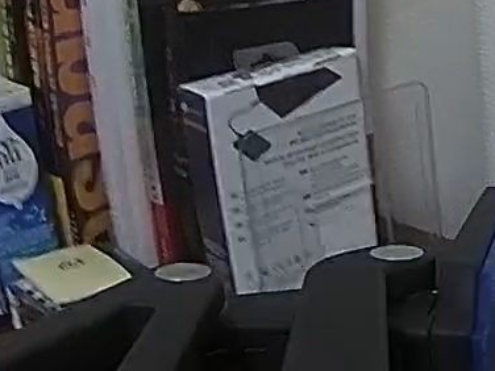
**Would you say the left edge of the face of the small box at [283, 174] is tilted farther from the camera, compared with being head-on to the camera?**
no

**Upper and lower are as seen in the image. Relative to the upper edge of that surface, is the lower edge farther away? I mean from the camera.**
yes

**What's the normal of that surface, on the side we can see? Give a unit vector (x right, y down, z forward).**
[0.53, 0.21, -0.82]

